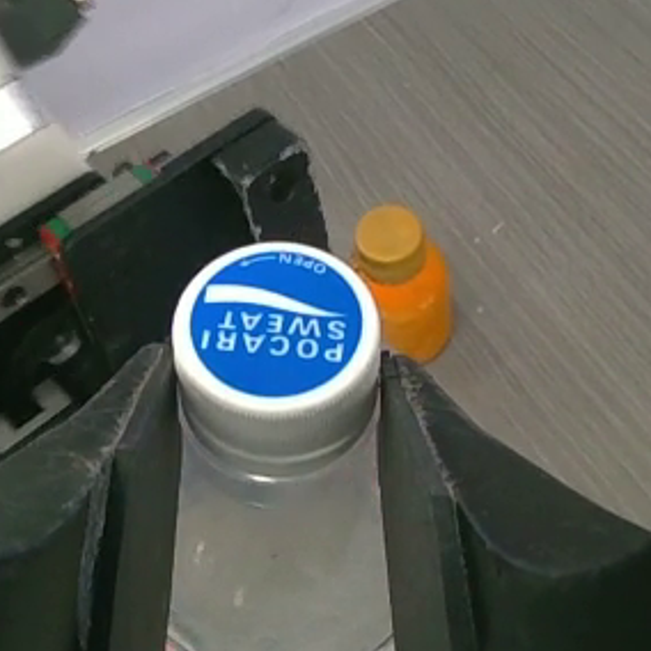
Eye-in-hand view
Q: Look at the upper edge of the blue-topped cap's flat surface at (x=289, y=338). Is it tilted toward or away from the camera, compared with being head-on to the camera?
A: Away from the camera
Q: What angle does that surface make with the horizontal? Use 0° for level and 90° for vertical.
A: 8 deg
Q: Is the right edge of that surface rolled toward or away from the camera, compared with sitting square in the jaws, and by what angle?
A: Toward the camera by 2 deg
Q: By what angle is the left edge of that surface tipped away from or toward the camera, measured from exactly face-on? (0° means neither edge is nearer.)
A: Away from the camera by 2 deg
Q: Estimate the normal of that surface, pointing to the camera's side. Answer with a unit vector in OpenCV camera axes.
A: (0.00, -0.48, -0.87)
